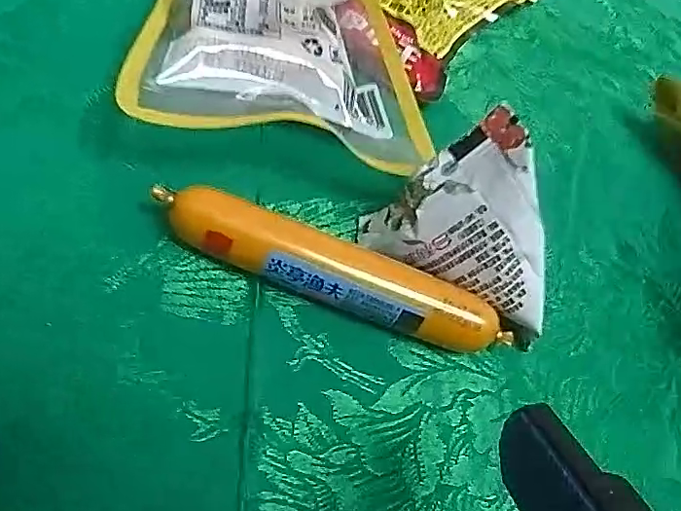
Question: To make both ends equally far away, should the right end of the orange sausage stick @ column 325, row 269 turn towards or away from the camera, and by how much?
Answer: turn it towards the camera by 7 degrees

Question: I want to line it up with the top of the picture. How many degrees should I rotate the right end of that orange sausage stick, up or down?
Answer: turn it up by 23 degrees

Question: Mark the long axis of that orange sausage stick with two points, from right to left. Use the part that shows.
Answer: column 501, row 343 and column 149, row 195

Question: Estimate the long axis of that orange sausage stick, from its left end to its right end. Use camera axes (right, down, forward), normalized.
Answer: [0.91, 0.39, 0.12]

